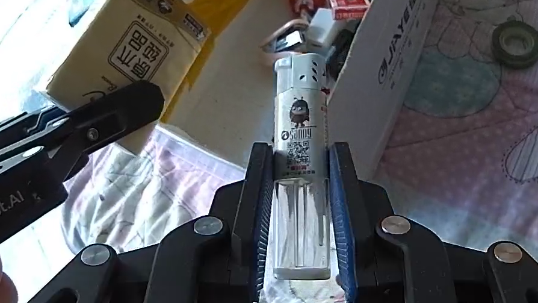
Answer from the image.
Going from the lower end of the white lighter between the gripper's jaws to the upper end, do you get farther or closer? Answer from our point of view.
farther

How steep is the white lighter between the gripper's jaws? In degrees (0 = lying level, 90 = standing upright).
6°

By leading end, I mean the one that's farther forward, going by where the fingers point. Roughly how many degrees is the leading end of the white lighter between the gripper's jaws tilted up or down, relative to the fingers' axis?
44° up

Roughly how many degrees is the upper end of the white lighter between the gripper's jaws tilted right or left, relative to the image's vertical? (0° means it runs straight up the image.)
1° right

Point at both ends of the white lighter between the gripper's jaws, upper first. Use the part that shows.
<303, 53> and <300, 279>

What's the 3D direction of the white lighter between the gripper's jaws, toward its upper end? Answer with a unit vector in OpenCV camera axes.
x=0.05, y=-0.95, z=0.30

